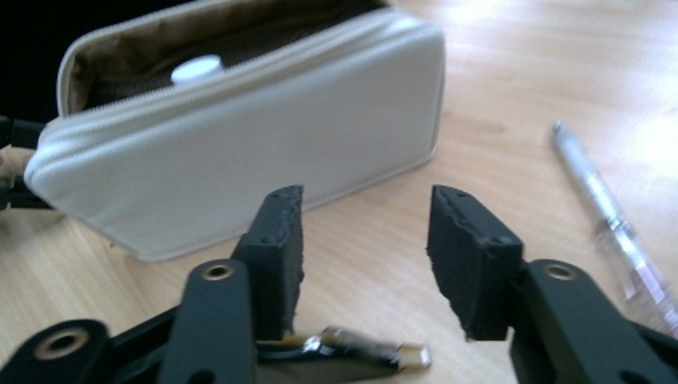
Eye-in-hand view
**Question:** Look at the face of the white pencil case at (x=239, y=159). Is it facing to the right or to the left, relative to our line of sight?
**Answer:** right

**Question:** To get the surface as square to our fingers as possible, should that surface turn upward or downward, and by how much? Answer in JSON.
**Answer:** {"turn": "up", "degrees": 35}

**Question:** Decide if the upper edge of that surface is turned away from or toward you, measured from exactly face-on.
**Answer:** toward

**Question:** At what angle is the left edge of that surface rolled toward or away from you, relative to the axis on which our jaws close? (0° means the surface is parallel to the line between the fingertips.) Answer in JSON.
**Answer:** {"direction": "toward", "degrees": 21}

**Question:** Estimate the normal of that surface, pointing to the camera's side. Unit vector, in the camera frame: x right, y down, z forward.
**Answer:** x=0.36, y=0.75, z=-0.56

